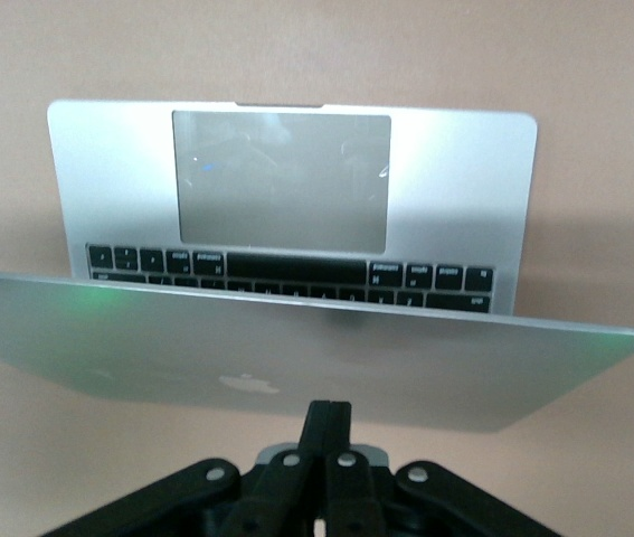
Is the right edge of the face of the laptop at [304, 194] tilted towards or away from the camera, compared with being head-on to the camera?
Towards.
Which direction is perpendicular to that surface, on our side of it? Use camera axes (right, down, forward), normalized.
[-0.19, 0.25, -0.95]
